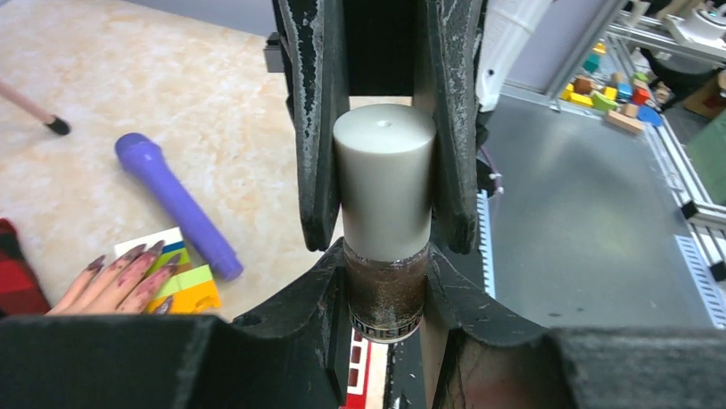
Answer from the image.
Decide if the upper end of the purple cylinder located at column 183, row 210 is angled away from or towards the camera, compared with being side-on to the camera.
away
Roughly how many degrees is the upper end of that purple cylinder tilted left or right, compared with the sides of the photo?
left by 38°
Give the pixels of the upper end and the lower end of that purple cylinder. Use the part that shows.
column 124, row 135 and column 236, row 277
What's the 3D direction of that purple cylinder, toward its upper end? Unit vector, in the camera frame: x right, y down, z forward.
x=-0.67, y=-0.69, z=0.27
